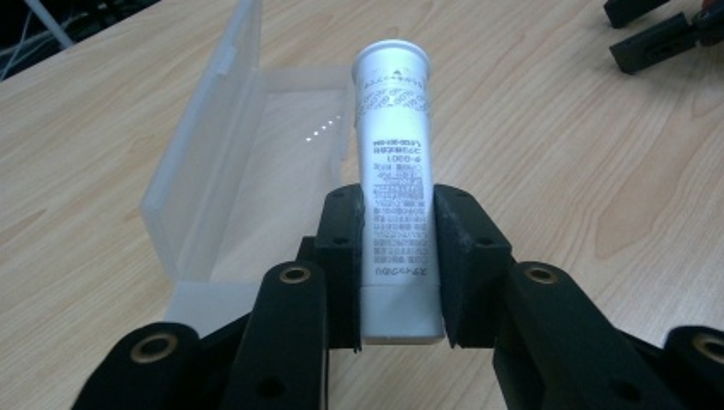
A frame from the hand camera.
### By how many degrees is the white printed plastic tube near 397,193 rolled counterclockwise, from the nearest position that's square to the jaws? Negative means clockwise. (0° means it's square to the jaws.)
1

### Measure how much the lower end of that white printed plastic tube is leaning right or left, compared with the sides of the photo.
2 degrees right

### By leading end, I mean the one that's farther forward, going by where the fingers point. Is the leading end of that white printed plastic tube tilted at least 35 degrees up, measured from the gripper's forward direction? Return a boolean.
True

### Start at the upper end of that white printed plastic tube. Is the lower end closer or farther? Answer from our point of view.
Closer

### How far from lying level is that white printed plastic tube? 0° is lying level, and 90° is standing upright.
14 degrees

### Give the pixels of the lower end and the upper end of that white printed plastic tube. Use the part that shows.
403,342 and 390,40

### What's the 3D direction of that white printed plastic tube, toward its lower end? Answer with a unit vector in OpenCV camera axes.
x=0.01, y=0.94, z=-0.34

